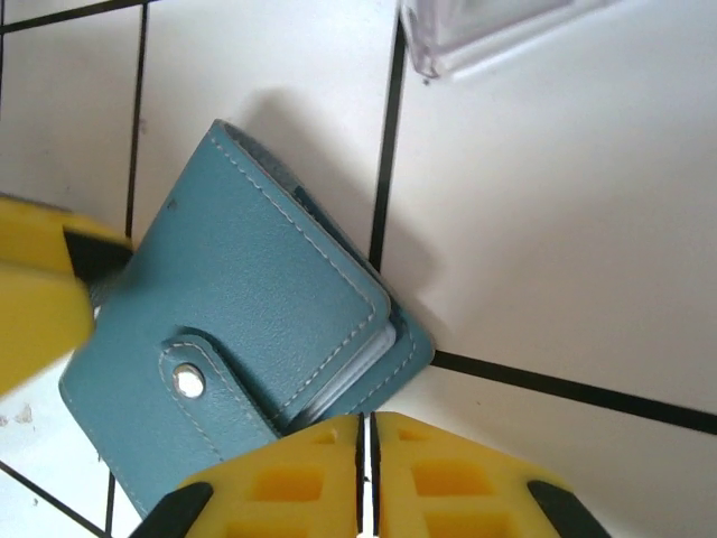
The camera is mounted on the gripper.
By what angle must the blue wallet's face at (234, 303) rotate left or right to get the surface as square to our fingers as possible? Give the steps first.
Normal (right, down, forward): x=-0.39, y=0.05, z=-0.92
Fingers: x=0.00, y=-0.44, z=0.90
Result: Turn it right by 24 degrees.
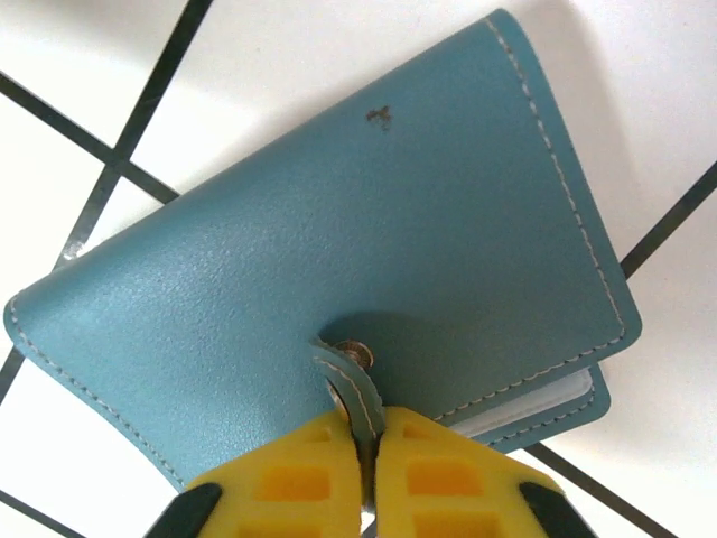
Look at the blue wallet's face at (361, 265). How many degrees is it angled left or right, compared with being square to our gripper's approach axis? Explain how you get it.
Normal (right, down, forward): x=-0.02, y=0.33, z=-0.94
Fingers: x=0.00, y=-0.44, z=0.90
Result: Left by 1 degree.
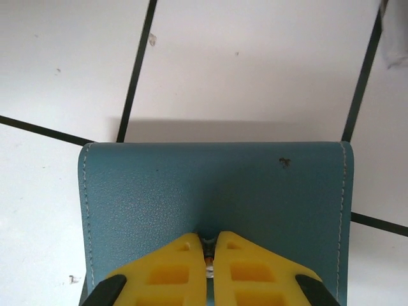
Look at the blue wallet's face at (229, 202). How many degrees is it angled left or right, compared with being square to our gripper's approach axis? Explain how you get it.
Normal (right, down, forward): x=-0.09, y=0.05, z=-0.99
Fingers: x=0.00, y=-0.44, z=0.90
Result: Left by 5 degrees.
